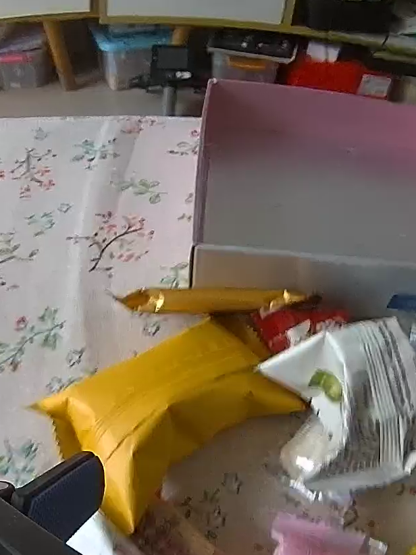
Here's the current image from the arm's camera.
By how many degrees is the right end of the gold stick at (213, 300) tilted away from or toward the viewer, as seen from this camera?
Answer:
Toward by 5°
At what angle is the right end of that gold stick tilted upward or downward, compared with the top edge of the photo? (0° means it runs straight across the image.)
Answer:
Up by 1°
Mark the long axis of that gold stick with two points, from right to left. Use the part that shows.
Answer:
(308, 299) and (118, 302)
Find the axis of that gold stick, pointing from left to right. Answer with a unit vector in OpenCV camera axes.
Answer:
[1.00, -0.02, -0.10]
